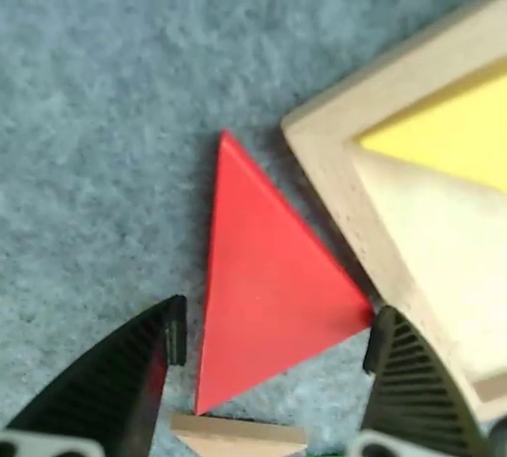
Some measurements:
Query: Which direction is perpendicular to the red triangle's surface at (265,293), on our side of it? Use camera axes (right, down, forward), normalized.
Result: [0.05, 0.55, -0.84]
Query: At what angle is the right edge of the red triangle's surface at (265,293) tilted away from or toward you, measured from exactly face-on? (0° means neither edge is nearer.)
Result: Away by 5°
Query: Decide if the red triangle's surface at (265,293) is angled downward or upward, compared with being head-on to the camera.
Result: Down
